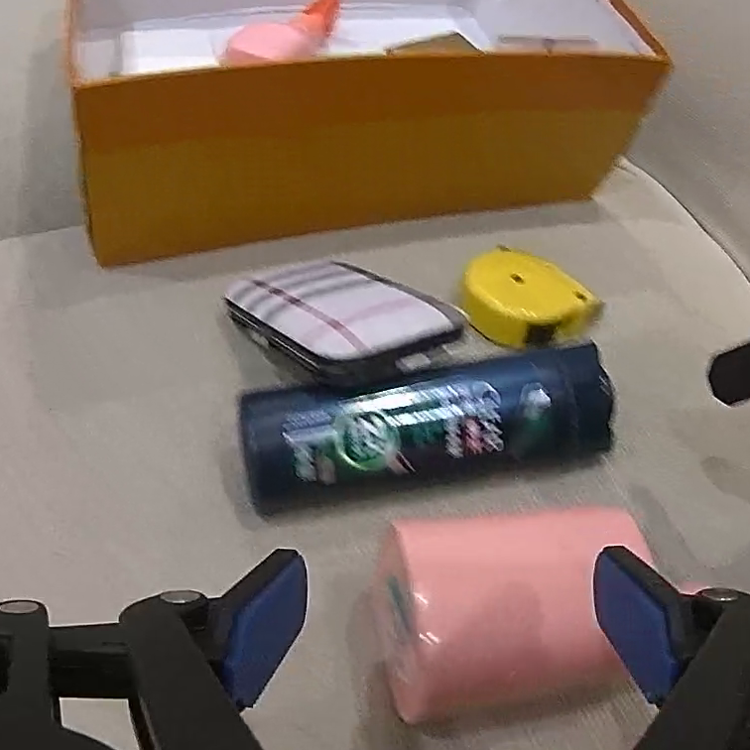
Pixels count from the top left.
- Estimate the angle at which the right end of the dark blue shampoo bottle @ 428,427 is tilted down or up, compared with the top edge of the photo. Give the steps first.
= Ends: right 613,390; left 242,463
Result: Up by 11°
